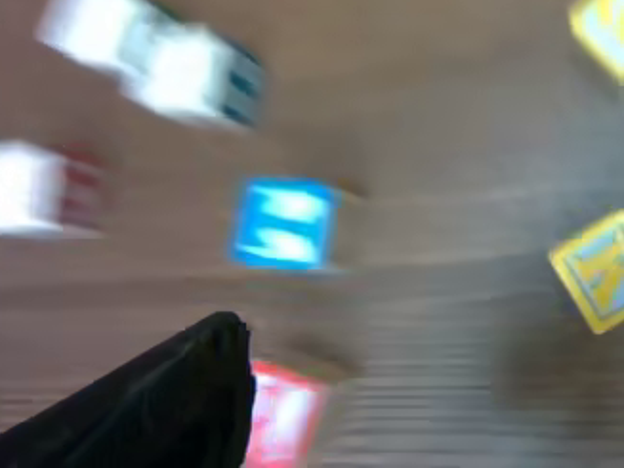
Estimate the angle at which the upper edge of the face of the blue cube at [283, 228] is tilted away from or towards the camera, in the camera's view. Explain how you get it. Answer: Normal (right, down, forward): [-0.44, -0.12, -0.89]
Result: 8 degrees away.
